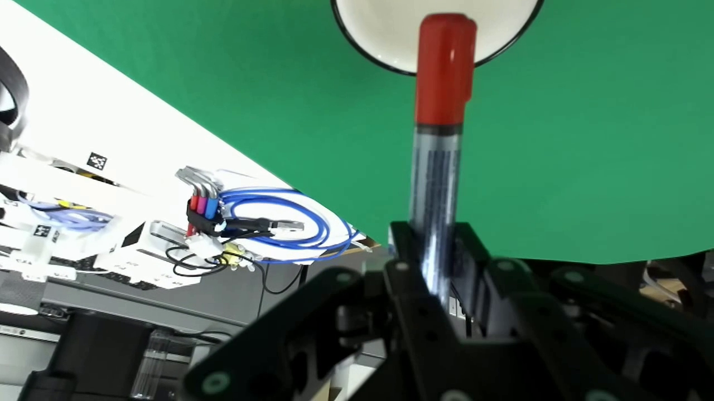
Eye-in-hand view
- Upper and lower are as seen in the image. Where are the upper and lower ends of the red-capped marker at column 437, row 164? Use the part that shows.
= column 445, row 14 and column 429, row 303
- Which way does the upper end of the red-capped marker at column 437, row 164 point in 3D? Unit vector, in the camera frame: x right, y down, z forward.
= (0.00, -0.96, -0.28)
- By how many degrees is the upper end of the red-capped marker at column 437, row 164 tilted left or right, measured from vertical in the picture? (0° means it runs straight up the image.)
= Right by 3°
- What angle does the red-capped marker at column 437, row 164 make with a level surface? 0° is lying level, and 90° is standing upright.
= 44°
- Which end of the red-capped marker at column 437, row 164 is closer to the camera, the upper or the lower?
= The upper end
